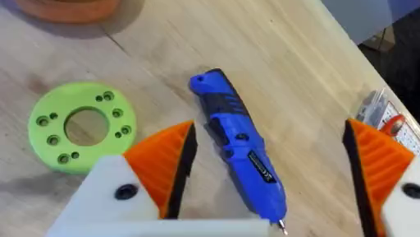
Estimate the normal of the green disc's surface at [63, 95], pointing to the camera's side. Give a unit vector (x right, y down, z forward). x=0.39, y=-0.15, z=-0.91
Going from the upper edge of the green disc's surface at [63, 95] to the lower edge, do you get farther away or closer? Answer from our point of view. closer
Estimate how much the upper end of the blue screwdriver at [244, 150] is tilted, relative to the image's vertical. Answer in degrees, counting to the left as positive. 25
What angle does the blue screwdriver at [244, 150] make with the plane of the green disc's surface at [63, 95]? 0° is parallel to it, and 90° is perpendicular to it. 0°
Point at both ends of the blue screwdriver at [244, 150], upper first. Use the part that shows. [207, 70] and [283, 235]
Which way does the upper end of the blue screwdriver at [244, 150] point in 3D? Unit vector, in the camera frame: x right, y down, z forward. x=-0.42, y=-0.91, z=-0.04
